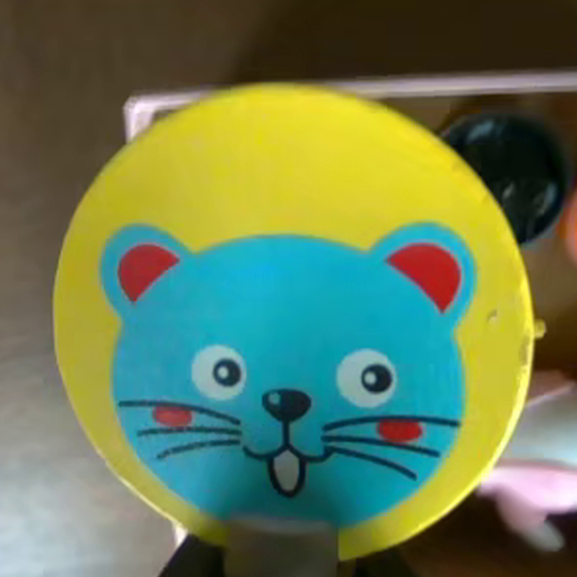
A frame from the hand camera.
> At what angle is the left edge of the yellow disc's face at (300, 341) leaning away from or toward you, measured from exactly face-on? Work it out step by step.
Normal (right, down, forward): (-0.14, 0.21, -0.97)
Result: 8 deg away
